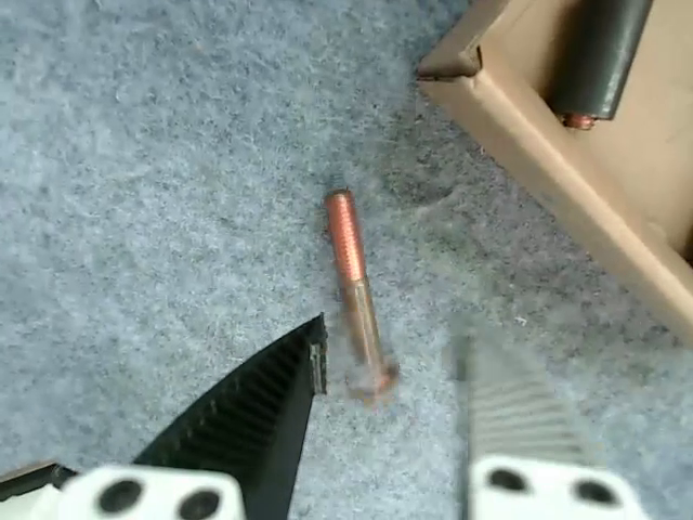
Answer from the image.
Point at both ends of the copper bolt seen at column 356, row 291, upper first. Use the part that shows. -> column 335, row 190 and column 378, row 396
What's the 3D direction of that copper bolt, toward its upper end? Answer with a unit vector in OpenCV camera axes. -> [-0.19, -0.90, -0.40]
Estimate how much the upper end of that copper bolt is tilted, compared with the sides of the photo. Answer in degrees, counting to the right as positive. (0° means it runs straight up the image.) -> -12
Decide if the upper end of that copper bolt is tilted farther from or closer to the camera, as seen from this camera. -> closer
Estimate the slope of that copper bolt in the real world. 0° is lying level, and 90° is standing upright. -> 5°
